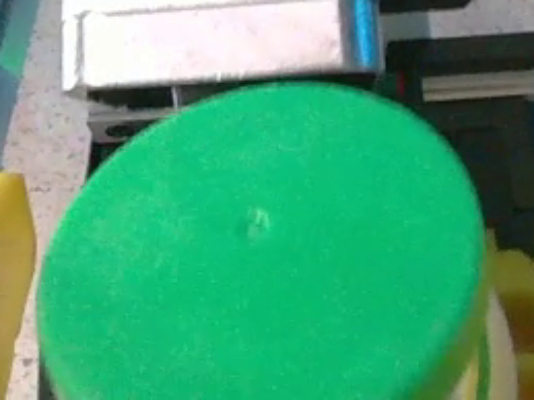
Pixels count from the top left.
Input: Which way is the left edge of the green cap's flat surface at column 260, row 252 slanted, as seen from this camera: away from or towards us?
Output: away
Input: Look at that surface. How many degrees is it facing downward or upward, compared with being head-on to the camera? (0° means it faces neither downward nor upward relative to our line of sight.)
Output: 30° up
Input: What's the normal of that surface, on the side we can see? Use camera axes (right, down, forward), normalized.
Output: x=-0.13, y=-0.54, z=-0.83
